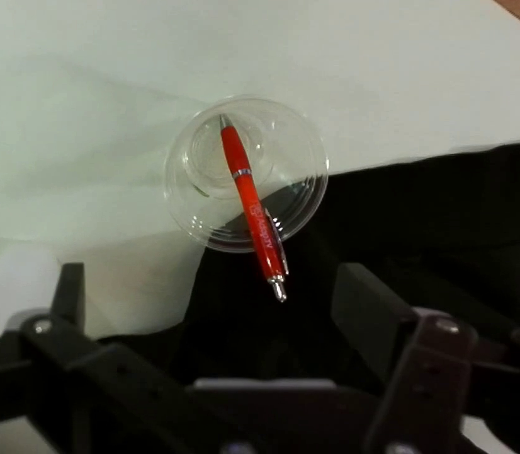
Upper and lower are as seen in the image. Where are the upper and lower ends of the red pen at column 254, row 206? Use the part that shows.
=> column 221, row 114 and column 287, row 300
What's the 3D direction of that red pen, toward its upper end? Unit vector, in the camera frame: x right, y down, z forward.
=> x=-0.29, y=-0.87, z=0.39
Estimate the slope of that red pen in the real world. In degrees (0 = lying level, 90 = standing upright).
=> 48°
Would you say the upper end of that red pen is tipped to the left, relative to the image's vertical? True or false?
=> True
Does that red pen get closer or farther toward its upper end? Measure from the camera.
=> Farther
